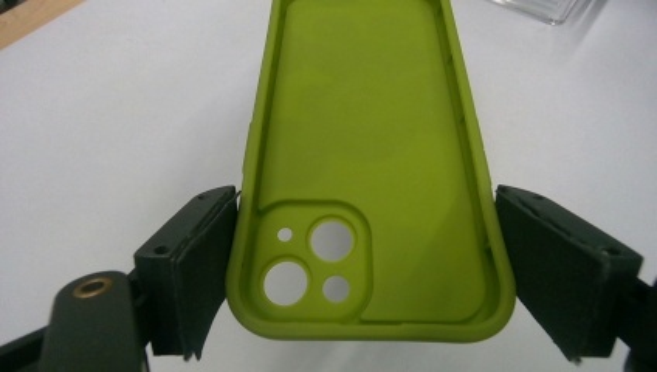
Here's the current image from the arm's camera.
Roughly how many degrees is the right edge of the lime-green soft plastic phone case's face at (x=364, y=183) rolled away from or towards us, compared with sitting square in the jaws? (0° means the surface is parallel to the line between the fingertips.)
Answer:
2° towards
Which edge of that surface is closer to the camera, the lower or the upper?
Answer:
lower
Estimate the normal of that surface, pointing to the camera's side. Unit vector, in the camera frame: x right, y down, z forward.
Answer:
x=-0.03, y=-0.47, z=-0.88
